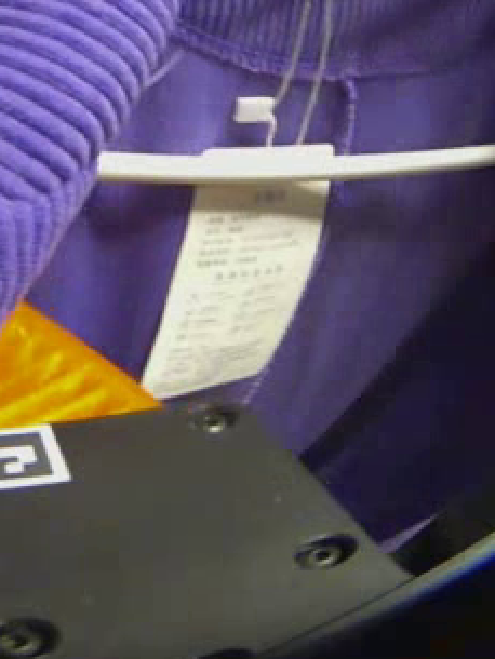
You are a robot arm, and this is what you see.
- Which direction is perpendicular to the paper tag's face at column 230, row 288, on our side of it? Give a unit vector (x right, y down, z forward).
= (0.55, 0.43, -0.71)
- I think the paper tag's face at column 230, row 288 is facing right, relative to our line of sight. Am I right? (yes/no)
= Yes.
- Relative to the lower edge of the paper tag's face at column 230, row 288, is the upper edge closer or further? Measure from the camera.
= Closer.
